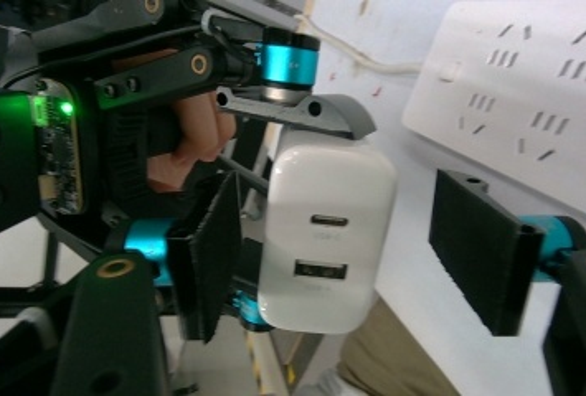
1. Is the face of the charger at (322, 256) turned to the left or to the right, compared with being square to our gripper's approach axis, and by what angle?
left by 8 deg
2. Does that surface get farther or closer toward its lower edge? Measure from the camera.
farther
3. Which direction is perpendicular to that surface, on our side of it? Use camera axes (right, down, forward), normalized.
[-0.16, 0.29, -0.94]
